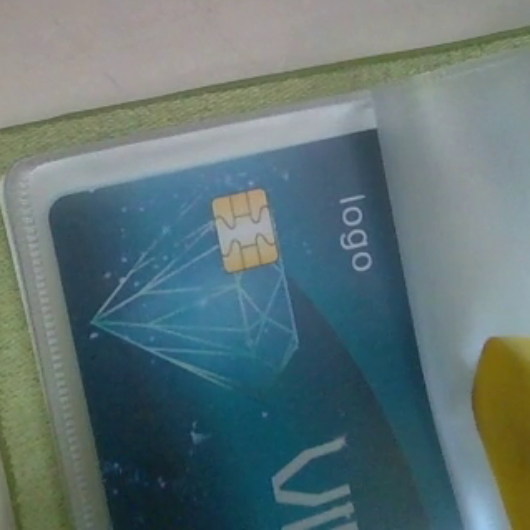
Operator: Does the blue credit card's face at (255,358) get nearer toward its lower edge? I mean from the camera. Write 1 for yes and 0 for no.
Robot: 0
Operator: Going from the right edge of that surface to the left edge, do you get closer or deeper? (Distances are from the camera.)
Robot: Closer.
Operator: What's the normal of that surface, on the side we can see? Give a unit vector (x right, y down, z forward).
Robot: x=0.29, y=0.14, z=-0.95
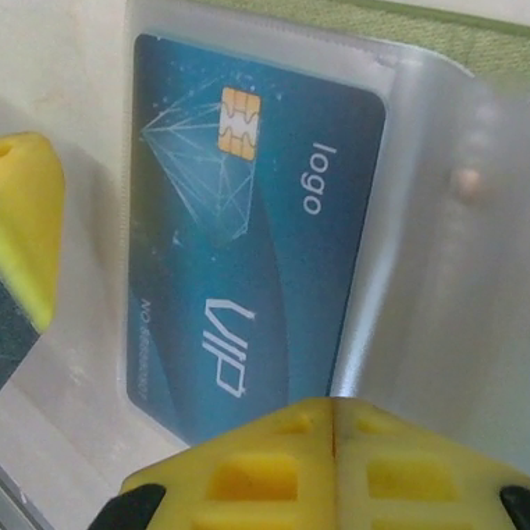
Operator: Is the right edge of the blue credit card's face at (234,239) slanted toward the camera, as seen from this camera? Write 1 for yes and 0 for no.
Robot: 1
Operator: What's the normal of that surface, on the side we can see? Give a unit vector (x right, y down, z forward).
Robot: x=-0.62, y=0.30, z=-0.73
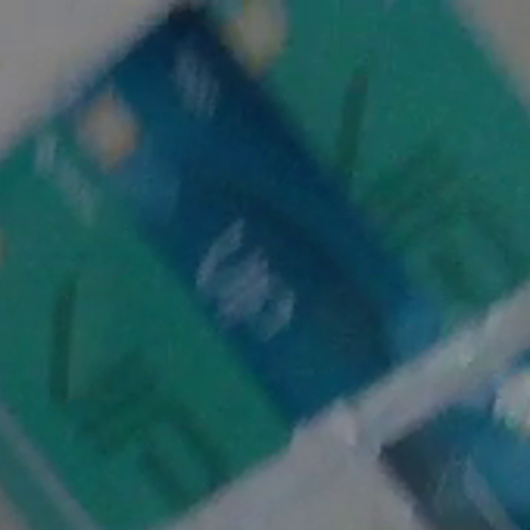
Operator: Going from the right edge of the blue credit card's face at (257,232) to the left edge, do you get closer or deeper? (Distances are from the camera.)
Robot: Closer.
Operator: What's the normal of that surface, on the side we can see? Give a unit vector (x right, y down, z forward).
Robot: x=0.26, y=-0.12, z=-0.96
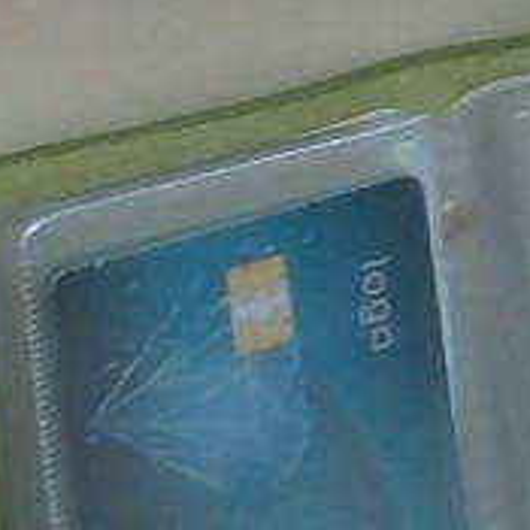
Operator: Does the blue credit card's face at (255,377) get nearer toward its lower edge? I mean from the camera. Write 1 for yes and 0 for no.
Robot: 0
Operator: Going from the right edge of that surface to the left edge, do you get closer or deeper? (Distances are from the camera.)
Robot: Closer.
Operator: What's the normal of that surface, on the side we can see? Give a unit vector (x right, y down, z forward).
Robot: x=0.50, y=0.25, z=-0.83
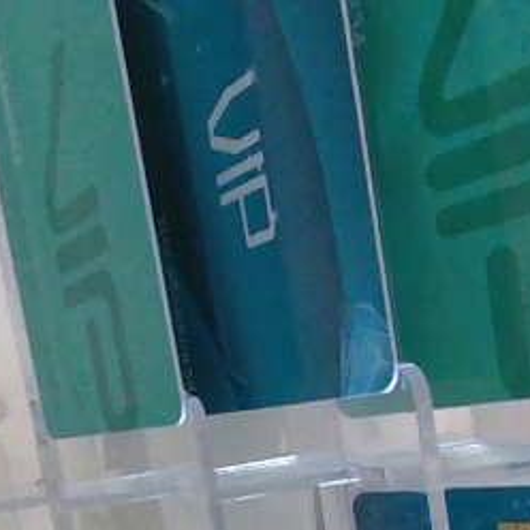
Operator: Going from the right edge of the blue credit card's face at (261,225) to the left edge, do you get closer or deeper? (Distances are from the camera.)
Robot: Deeper.
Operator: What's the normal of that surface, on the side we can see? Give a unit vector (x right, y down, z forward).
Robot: x=-0.68, y=0.04, z=-0.73
